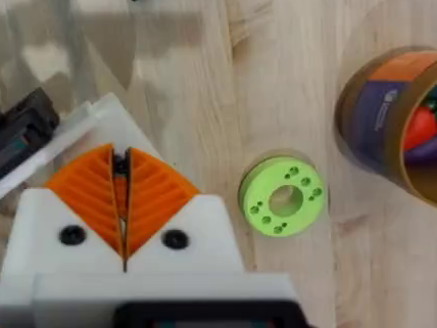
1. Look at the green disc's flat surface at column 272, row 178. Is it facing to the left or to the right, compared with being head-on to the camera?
right
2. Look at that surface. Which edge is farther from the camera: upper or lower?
lower
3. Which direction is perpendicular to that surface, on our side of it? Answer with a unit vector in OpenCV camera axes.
(0.32, 0.34, -0.89)
